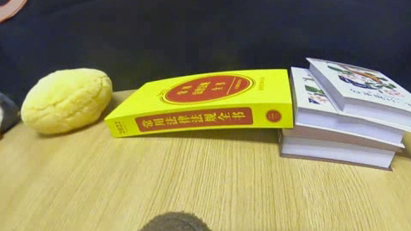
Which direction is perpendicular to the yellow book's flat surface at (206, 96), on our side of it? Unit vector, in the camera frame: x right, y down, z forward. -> (-0.20, -0.89, -0.42)
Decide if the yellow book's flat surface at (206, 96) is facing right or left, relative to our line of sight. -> Left.
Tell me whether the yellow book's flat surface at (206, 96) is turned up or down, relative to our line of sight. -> Up.
